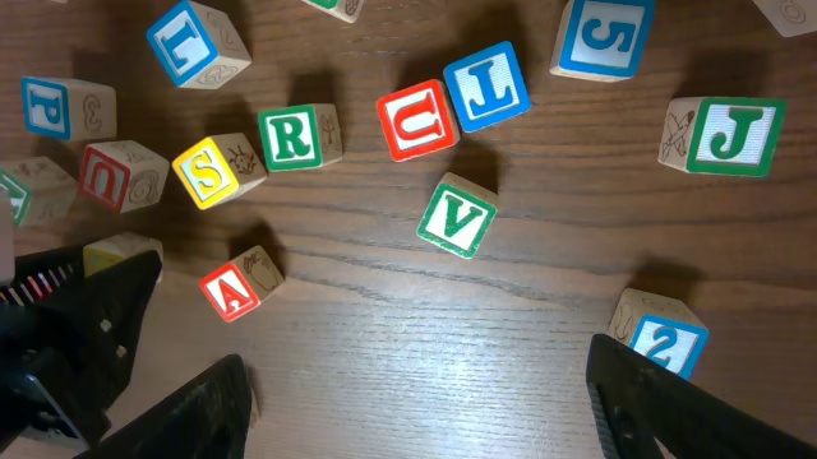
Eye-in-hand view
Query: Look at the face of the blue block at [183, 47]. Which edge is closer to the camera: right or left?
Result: The right edge
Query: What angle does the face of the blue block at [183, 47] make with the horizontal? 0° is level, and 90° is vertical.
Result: 1°
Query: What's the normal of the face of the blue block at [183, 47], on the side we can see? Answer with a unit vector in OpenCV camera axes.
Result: (-0.20, 0.29, -0.94)
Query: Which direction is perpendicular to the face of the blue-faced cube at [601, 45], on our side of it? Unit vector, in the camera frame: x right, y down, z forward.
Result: (-0.21, 0.27, -0.94)
